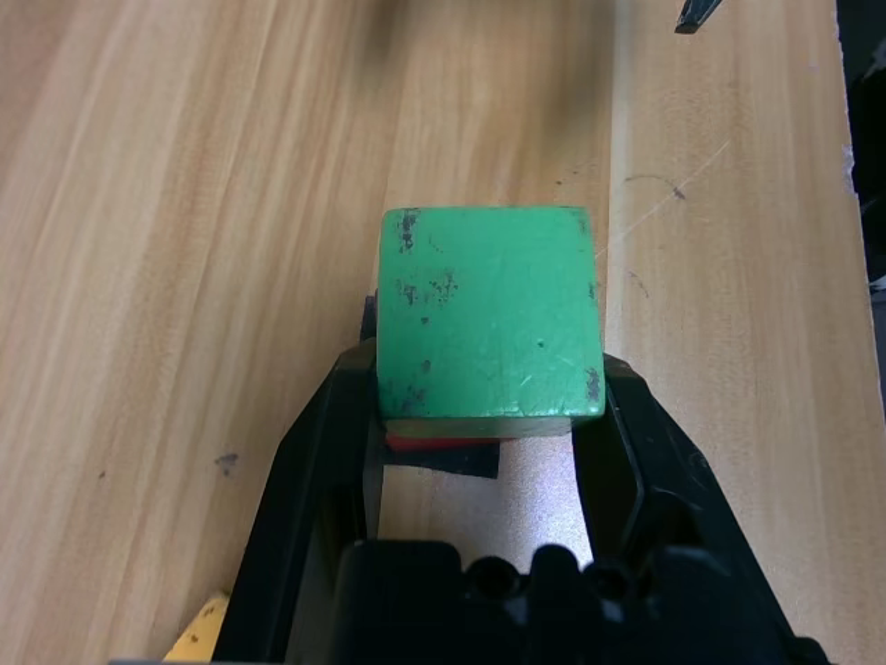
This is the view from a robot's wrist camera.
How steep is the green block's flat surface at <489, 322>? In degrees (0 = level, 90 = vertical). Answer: 3 deg.
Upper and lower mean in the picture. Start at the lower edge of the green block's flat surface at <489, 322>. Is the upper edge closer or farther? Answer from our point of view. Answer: Farther.
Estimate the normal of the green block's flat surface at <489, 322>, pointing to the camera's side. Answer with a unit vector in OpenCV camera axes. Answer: x=-0.01, y=-0.27, z=-0.96
